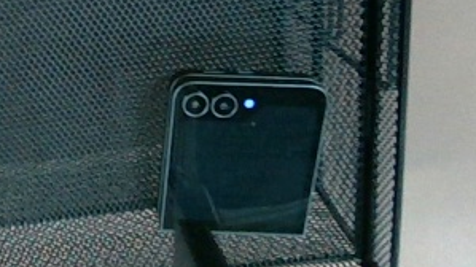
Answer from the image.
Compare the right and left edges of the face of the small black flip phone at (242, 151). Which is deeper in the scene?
right
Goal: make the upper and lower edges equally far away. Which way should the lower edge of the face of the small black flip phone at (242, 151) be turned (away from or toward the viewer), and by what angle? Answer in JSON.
{"turn": "toward", "degrees": 29}
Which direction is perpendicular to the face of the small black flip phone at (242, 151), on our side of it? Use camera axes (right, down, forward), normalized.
(0.22, 0.45, -0.87)
